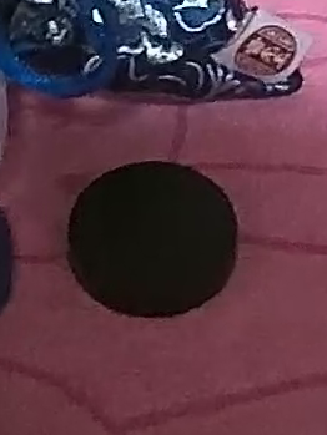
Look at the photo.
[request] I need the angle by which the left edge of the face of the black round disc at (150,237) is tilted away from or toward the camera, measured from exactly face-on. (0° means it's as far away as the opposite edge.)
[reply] away from the camera by 4 degrees
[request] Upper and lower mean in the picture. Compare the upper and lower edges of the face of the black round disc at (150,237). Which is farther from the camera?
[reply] the upper edge
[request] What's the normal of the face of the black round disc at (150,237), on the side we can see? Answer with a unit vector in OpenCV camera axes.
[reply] x=-0.05, y=-0.56, z=-0.83
